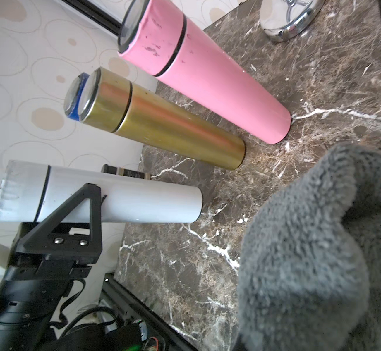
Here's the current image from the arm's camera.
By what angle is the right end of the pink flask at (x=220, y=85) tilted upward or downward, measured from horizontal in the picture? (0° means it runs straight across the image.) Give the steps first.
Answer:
Ends: right (x=286, y=134); left (x=125, y=14)
Result: 37° downward
